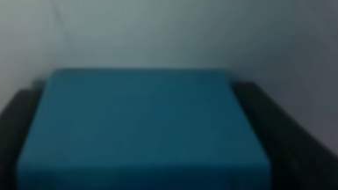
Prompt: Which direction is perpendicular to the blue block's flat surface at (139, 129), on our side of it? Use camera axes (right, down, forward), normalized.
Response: (0.06, -0.84, -0.54)

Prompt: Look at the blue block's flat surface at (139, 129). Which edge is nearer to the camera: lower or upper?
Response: Lower.

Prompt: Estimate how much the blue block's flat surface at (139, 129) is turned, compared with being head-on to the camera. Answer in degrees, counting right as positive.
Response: 3

